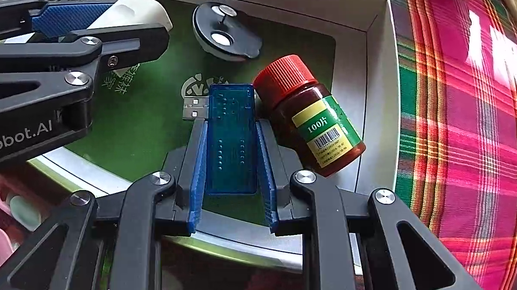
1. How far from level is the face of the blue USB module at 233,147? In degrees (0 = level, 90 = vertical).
5°
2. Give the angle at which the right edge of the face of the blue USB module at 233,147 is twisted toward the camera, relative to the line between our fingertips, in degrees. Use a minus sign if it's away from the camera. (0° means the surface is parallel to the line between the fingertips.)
5
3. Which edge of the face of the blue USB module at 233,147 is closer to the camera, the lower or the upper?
the lower edge
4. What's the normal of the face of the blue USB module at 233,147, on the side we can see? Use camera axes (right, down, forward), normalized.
x=0.03, y=-0.23, z=-0.97
